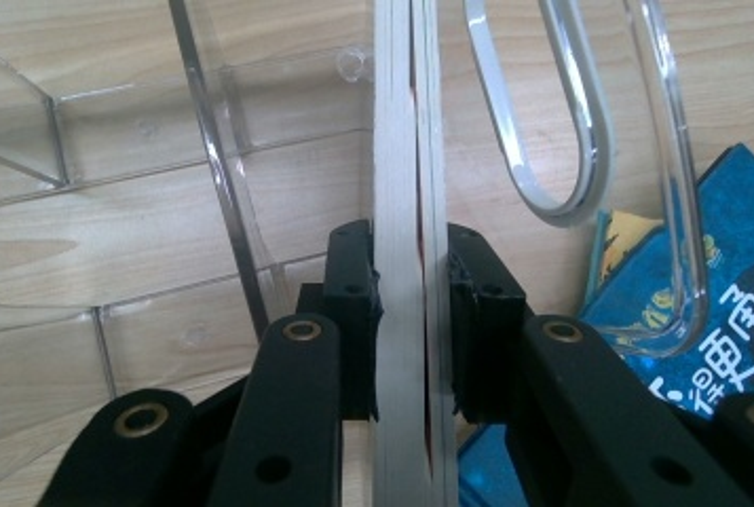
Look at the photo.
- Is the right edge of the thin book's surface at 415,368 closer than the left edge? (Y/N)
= N
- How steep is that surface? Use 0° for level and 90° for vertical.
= 10°
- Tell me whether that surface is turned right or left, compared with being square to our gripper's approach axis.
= Right
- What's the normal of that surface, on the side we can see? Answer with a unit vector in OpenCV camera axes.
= x=0.17, y=-0.24, z=-0.95
